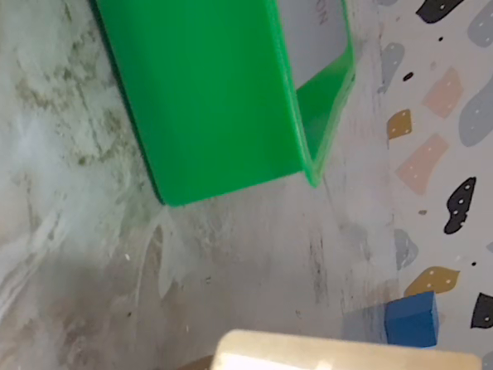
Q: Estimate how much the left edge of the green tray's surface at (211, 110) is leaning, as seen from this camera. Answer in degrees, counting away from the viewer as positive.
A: 24
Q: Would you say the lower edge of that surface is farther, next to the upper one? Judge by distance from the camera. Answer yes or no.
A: yes
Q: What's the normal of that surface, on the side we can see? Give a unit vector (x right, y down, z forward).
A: x=-0.34, y=0.44, z=-0.83
